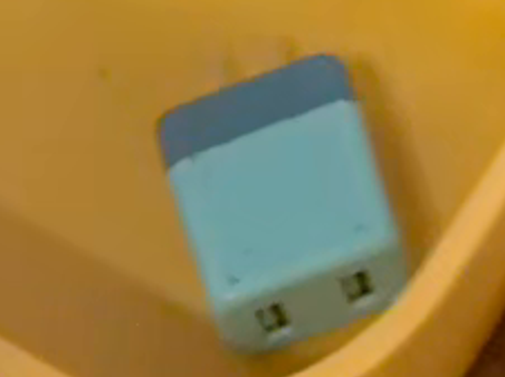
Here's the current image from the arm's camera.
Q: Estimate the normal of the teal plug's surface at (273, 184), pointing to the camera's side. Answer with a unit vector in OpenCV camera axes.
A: x=-0.17, y=-0.41, z=-0.89
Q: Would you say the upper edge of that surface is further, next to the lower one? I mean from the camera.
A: Yes.
